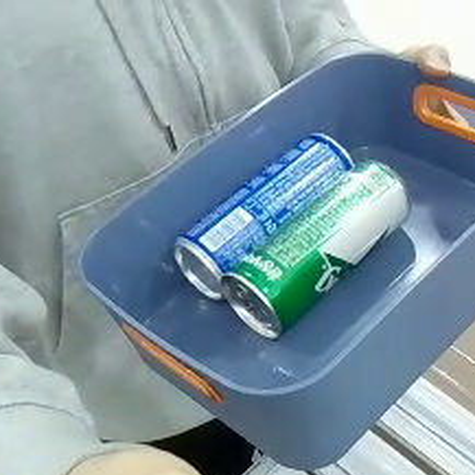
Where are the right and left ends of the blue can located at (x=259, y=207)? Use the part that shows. (x=340, y=144) and (x=181, y=272)
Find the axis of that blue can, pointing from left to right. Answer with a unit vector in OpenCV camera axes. x=0.70, y=-0.60, z=0.38
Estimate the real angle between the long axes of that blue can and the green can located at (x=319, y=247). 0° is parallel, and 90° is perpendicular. 1°
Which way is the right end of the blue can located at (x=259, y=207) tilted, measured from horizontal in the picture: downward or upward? upward
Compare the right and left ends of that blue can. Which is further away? the right end
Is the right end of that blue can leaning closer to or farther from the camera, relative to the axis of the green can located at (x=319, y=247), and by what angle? 0°
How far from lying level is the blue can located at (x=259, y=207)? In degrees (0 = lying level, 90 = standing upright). 1°
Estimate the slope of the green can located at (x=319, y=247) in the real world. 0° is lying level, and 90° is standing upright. 1°
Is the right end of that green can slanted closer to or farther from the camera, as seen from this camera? farther from the camera
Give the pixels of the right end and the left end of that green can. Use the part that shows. (x=399, y=178) and (x=240, y=317)
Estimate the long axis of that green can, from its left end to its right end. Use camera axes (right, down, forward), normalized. x=0.70, y=-0.61, z=0.37
